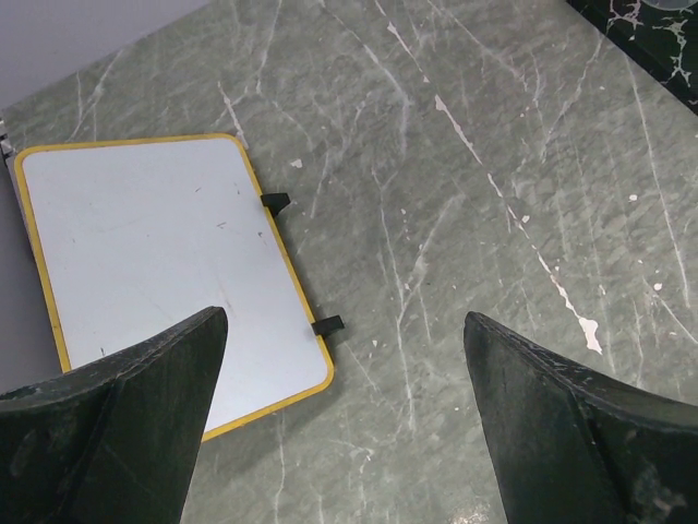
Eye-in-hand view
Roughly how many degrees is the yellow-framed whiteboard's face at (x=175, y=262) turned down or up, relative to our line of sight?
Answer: up by 25 degrees
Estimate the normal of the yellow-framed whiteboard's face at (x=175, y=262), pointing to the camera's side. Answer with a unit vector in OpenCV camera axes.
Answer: [0.40, -0.42, -0.81]
